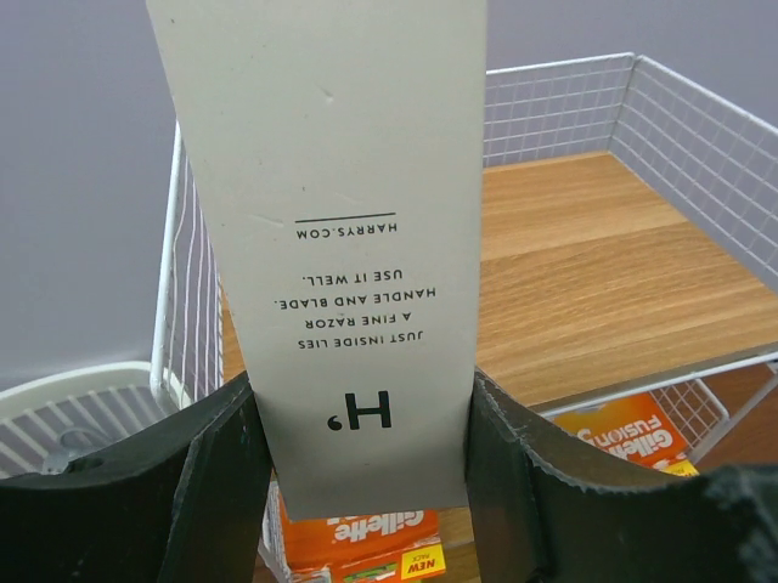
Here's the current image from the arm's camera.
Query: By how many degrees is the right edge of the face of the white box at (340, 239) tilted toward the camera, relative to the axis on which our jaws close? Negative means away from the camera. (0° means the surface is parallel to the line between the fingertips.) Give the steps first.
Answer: Normal (right, down, forward): (0.05, 0.47, -0.88)
Line between the fingertips: (1.00, 0.00, 0.00)
Result: -3
